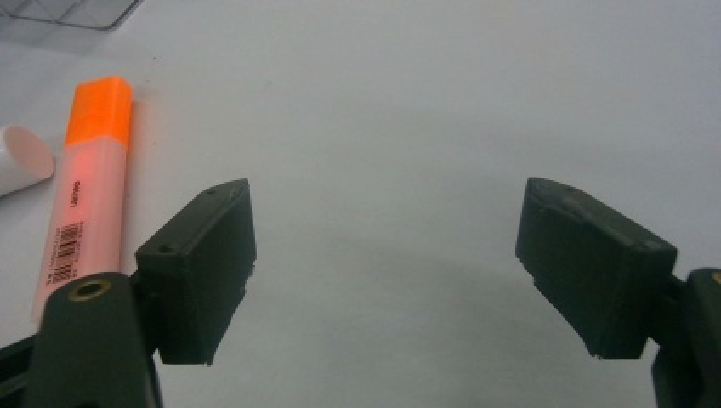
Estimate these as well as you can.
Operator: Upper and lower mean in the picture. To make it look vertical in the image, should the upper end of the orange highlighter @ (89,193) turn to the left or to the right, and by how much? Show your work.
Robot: Ends: upper (111,75); lower (66,317)
Result: turn it 11 degrees left
